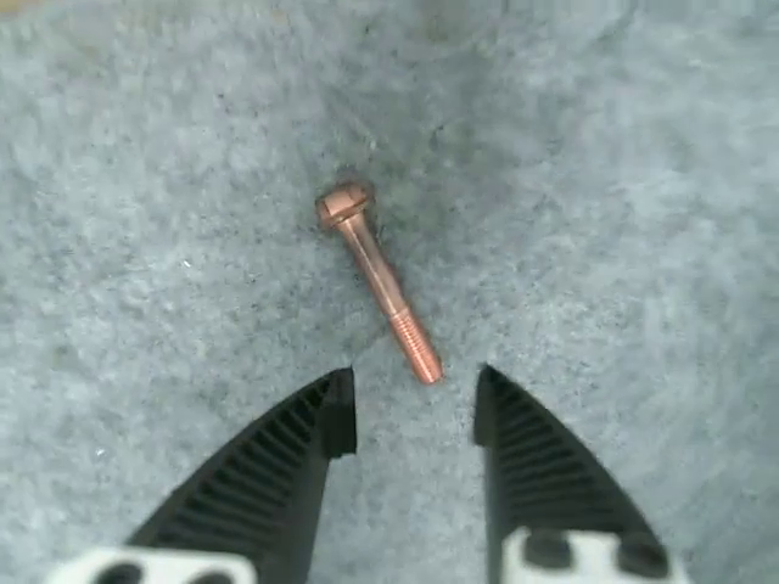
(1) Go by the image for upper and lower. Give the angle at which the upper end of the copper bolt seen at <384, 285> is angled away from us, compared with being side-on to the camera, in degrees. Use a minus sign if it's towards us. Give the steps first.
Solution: Ends: upper <332, 189>; lower <435, 381>
Axis, lower to upper (right, down, forward): x=-0.45, y=-0.86, z=-0.25
Result: -14
